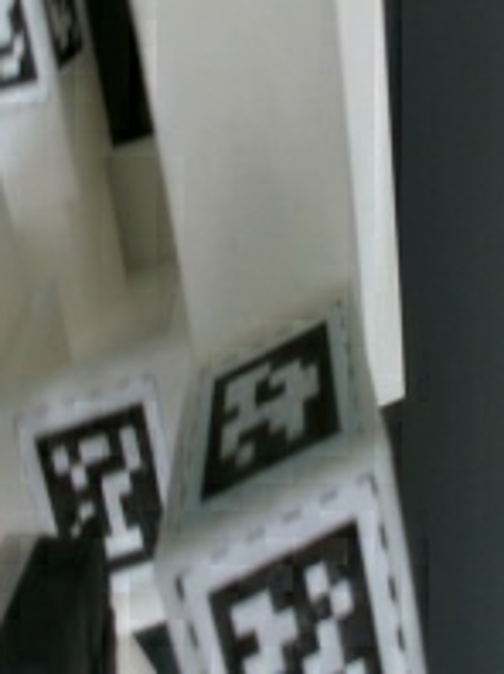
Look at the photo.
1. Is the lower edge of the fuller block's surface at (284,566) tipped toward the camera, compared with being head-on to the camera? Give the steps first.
Normal (right, down, forward): (0.00, 0.40, -0.92)
Result: No.
